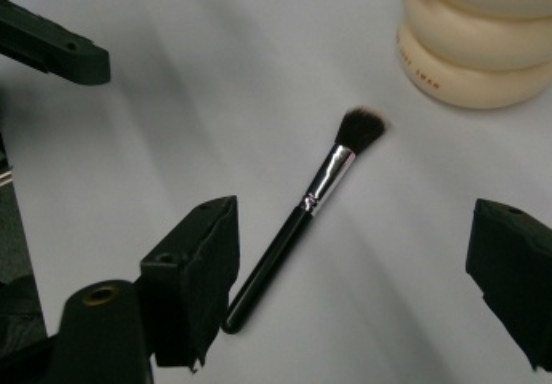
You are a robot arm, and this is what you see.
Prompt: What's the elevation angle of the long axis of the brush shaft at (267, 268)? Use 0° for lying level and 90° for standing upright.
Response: 1°.

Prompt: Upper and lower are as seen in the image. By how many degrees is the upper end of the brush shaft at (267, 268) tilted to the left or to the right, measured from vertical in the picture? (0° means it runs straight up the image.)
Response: Right by 34°.

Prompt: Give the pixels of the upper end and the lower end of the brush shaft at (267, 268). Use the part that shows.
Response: (305, 211) and (225, 331)

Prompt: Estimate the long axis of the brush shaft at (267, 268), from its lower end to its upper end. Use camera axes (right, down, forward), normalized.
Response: (0.56, -0.80, 0.20)

